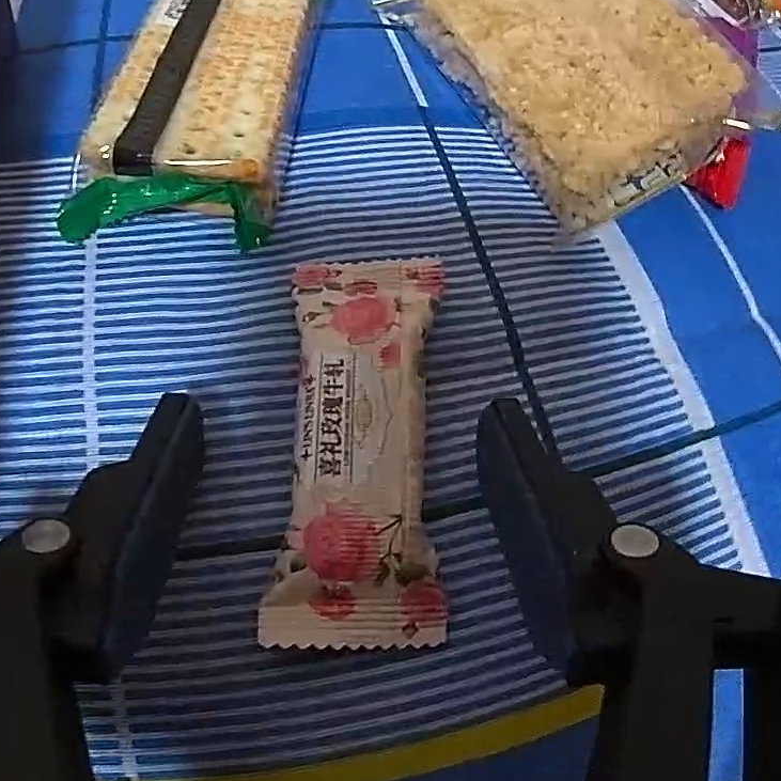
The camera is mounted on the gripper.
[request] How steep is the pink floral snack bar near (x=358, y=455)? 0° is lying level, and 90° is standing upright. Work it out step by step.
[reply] Ends: upper (x=364, y=256); lower (x=351, y=652)
Axis, lower to upper (right, down, forward): x=0.00, y=-0.93, z=0.36
Up: x=0.18, y=-0.40, z=-0.90
Result: 3 deg.
